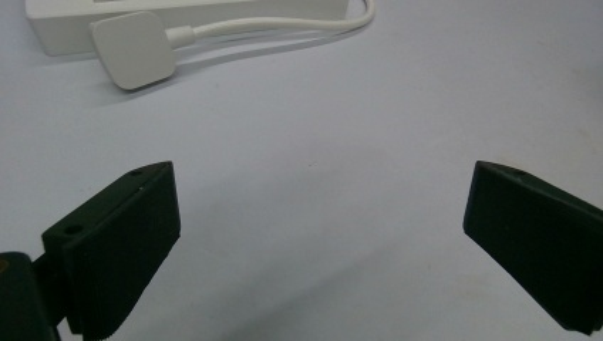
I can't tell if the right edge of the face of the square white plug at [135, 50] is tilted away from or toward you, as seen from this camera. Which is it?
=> away
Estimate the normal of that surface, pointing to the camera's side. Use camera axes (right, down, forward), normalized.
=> x=0.62, y=0.37, z=-0.69
